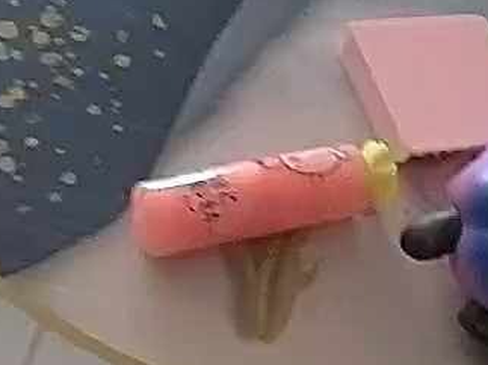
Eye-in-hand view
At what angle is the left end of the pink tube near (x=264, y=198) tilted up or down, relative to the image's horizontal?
13 deg down

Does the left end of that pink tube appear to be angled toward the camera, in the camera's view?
Yes

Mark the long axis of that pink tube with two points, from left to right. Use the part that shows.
(x=131, y=228) and (x=397, y=169)

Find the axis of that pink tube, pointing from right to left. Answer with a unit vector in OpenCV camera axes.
(-0.91, 0.20, -0.36)

